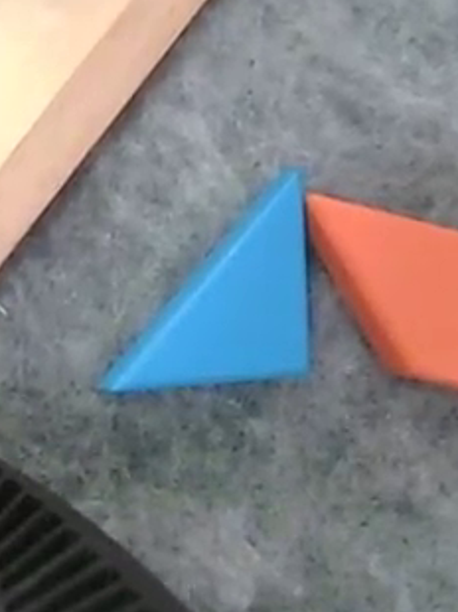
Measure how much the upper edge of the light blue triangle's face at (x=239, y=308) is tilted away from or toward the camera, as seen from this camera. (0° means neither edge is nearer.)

Away from the camera by 4 deg

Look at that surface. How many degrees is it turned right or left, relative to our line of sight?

Right by 19 deg

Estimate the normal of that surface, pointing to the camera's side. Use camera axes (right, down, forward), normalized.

(0.31, -0.07, -0.95)

